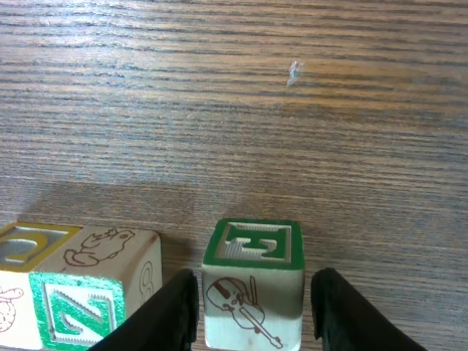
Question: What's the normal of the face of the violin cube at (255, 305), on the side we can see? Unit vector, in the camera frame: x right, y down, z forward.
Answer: x=-0.10, y=0.21, z=-0.97

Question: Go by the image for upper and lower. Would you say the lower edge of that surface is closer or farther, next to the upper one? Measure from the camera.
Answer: farther

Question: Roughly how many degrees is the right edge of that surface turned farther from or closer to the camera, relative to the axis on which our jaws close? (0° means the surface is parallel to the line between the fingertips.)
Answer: 1° closer to the camera

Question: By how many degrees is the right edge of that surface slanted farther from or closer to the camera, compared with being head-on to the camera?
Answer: 2° closer to the camera

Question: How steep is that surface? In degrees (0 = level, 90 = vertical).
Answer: 7°

